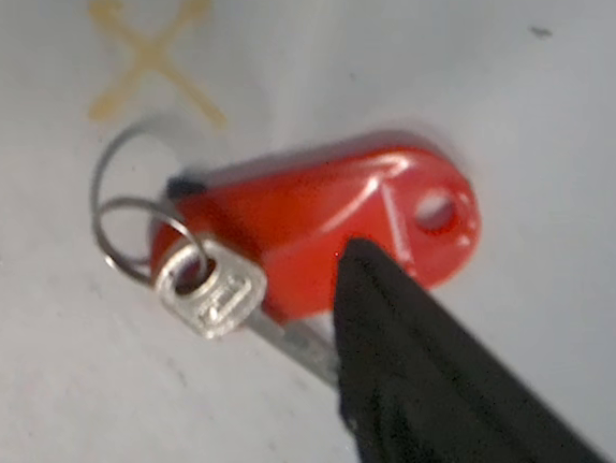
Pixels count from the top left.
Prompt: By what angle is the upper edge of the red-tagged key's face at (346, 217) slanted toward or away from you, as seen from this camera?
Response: Toward by 32 deg

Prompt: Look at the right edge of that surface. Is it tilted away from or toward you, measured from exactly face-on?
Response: Away

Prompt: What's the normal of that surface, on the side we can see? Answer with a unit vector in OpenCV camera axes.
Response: [0.23, 0.53, -0.81]

